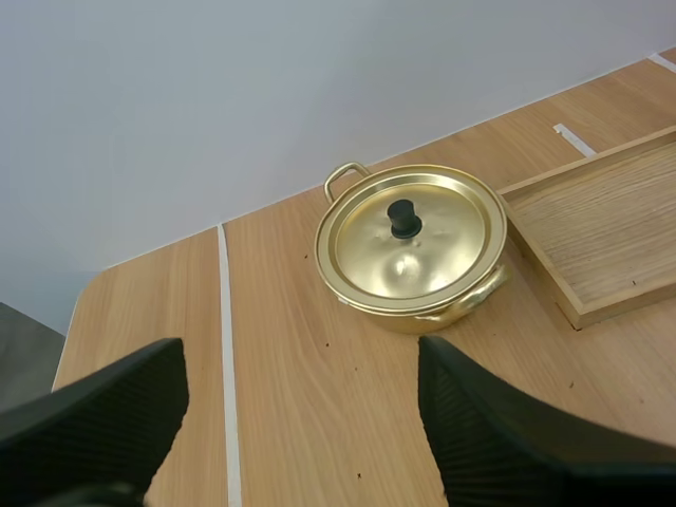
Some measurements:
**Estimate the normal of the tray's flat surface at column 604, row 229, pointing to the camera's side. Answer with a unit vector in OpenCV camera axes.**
x=-0.30, y=-0.61, z=-0.73

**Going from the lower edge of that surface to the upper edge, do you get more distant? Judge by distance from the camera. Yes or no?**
Yes

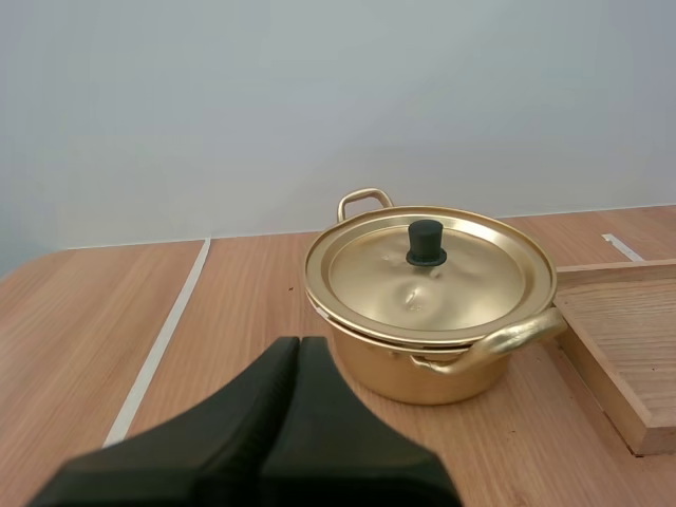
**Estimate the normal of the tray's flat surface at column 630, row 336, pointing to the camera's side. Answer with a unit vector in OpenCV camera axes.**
x=-0.07, y=-0.86, z=-0.51

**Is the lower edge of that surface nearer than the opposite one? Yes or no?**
Yes

